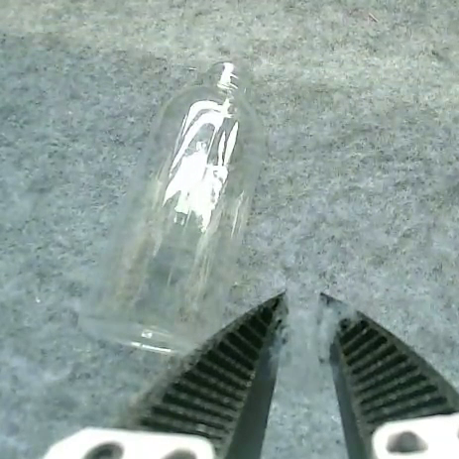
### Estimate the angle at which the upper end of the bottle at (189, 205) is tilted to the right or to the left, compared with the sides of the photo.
17 degrees right

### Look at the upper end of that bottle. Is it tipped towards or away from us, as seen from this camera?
away

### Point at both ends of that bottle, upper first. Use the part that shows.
(233, 62) and (145, 349)

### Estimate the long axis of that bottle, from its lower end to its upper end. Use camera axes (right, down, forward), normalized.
x=0.23, y=-0.90, z=0.37

